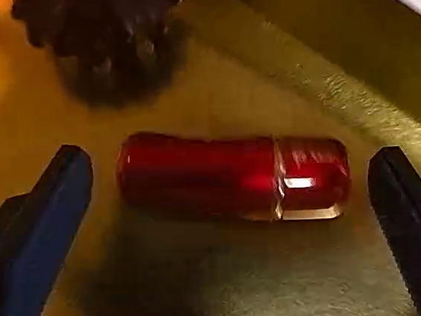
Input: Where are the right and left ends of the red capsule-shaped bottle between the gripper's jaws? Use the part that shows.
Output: column 351, row 182 and column 116, row 170
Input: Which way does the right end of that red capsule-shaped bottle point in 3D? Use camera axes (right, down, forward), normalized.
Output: [1.00, 0.06, -0.03]
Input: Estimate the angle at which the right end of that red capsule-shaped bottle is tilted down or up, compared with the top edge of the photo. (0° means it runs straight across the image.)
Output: down by 3°
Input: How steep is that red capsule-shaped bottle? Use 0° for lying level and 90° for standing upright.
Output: 1°
